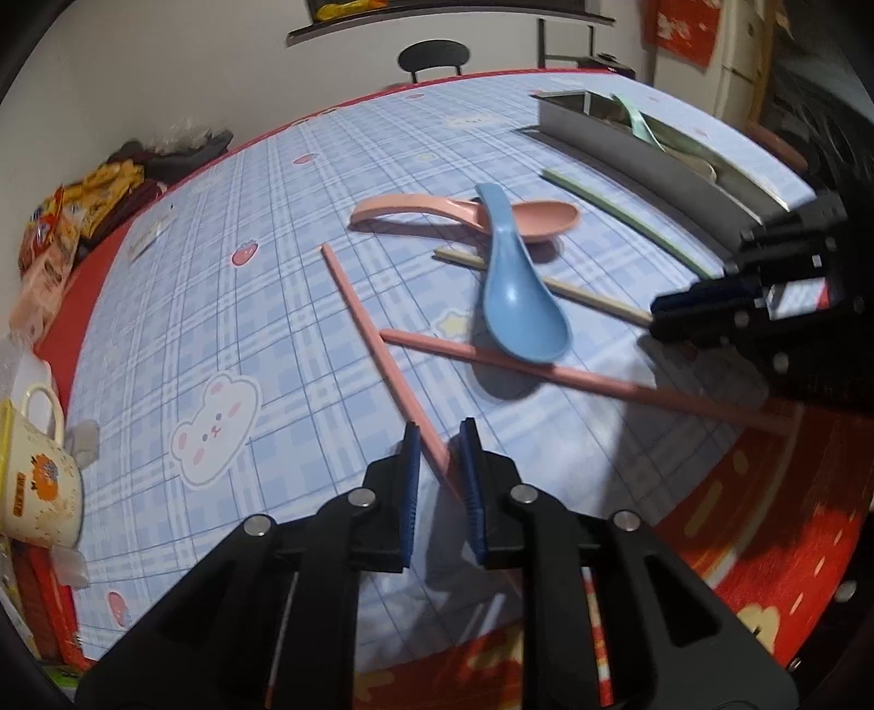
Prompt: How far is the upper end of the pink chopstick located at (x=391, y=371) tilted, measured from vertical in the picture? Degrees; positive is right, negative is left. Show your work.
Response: Ends: upper (x=323, y=244); lower (x=464, y=496)
Result: -29

